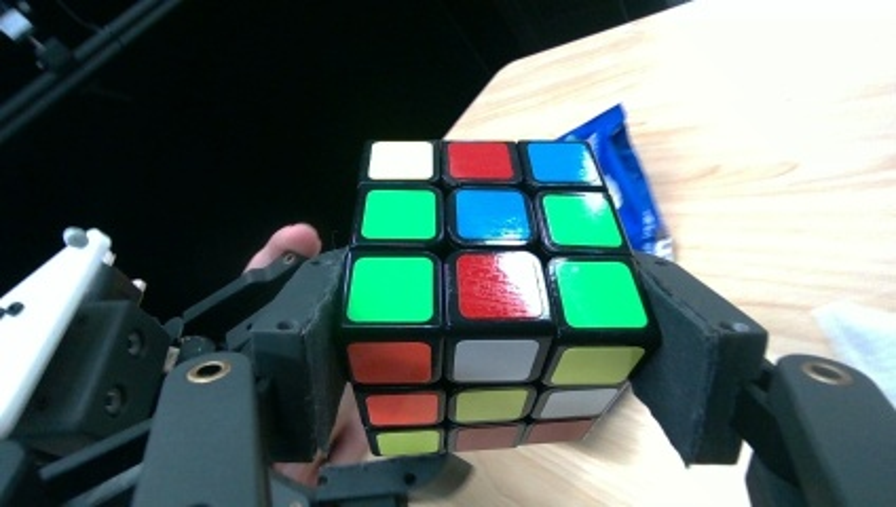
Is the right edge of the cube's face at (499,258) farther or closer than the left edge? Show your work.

Normal (right, down, forward): x=0.08, y=-0.61, z=-0.79
Result: farther

